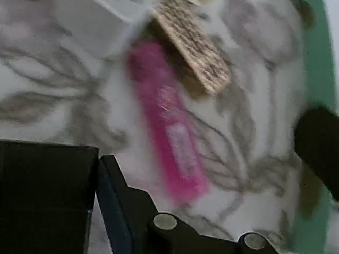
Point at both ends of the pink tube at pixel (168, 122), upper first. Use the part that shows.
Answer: (138, 42) and (192, 202)
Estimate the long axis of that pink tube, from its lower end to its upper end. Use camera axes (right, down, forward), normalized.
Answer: (-0.34, -0.94, -0.02)
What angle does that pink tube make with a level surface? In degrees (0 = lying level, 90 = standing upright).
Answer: 1°.
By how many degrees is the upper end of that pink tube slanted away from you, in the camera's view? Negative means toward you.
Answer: 0
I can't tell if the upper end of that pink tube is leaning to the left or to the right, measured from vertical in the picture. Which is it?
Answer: Left.
